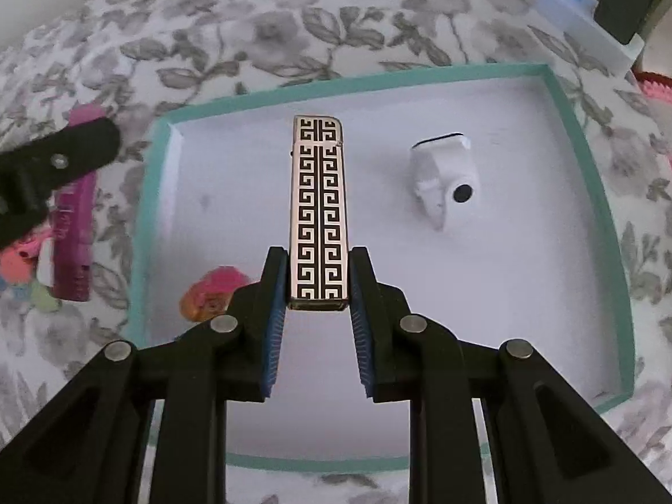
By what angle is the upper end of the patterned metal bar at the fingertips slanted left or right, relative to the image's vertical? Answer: left by 1 degree
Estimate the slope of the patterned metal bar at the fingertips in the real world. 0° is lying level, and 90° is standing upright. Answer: 7 degrees
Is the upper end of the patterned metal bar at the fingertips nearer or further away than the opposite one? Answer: further away
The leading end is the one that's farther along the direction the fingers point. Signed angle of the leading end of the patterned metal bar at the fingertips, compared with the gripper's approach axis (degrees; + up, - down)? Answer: 40
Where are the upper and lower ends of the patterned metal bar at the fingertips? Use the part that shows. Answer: column 316, row 115 and column 320, row 310
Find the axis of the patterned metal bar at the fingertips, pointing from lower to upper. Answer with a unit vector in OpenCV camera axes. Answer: (-0.04, -0.93, 0.35)
